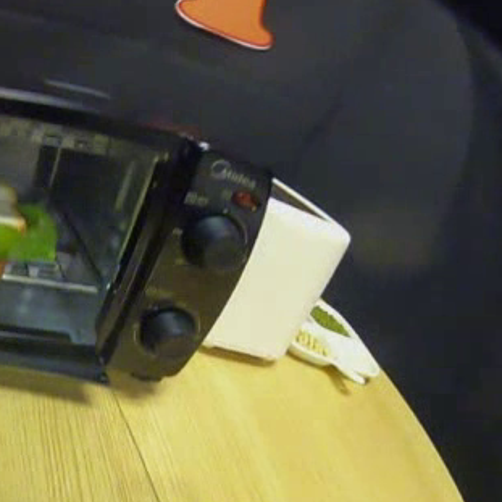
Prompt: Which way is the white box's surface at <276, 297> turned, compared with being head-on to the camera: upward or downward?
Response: downward

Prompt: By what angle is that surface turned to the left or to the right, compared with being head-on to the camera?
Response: 17° to the right

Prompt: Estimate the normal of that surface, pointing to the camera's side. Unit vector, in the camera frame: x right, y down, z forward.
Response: x=0.23, y=0.48, z=-0.85

